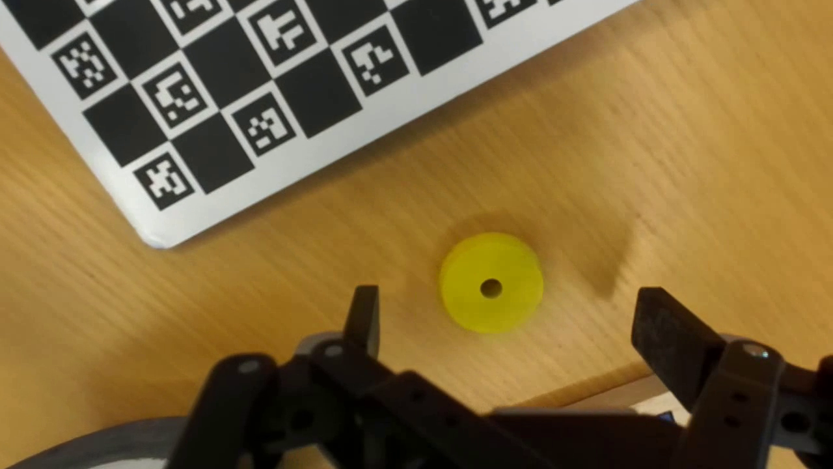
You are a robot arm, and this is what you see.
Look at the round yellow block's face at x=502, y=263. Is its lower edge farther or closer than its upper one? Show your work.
Normal (right, down, forward): (-0.01, 0.28, -0.96)
Result: Farther

